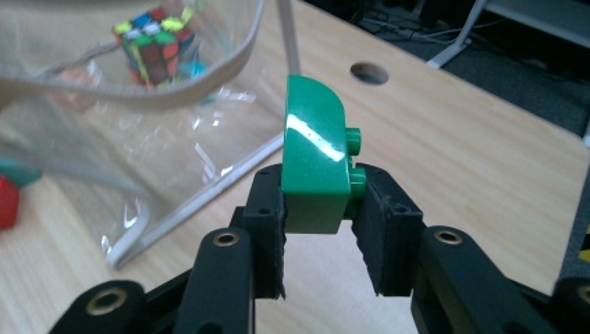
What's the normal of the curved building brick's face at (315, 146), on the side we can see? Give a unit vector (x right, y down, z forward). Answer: x=0.00, y=-0.52, z=-0.85
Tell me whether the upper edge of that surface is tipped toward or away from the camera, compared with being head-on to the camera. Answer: Away.
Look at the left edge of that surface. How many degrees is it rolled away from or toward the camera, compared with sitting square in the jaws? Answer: Away by 1°.
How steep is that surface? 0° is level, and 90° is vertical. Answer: 9°.
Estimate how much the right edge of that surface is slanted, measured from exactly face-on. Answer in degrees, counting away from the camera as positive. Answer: 4
